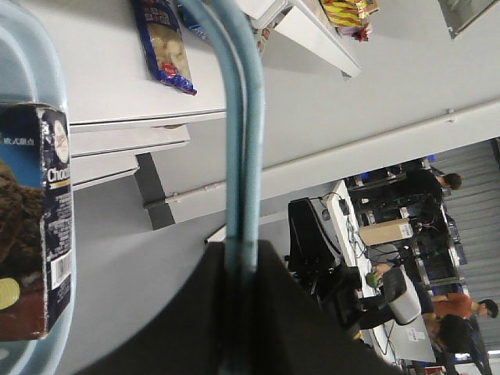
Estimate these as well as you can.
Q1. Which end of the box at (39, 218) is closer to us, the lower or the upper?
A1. Upper.

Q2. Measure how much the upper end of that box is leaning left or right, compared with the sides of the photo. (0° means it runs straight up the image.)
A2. Left by 1 deg.

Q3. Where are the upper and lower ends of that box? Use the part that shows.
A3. (37, 104) and (42, 337)

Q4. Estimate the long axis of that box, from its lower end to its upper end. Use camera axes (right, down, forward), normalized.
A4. (0.01, -1.00, -0.09)

